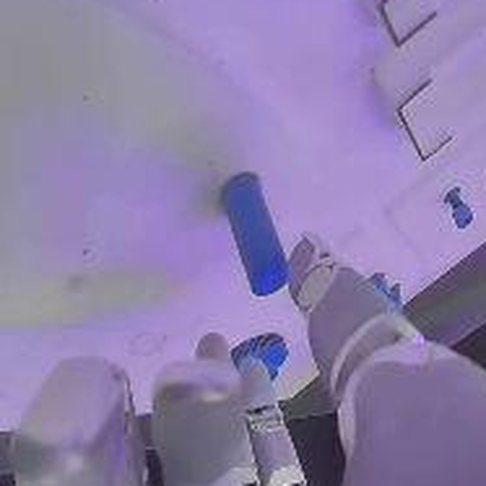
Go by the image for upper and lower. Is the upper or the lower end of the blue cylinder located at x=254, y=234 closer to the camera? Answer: The lower end.
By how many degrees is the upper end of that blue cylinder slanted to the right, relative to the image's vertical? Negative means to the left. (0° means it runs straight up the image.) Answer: -18
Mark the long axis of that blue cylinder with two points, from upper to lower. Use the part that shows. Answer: x=235, y=176 and x=273, y=291
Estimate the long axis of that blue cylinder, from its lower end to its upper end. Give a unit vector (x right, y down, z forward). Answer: (-0.30, -0.74, 0.60)
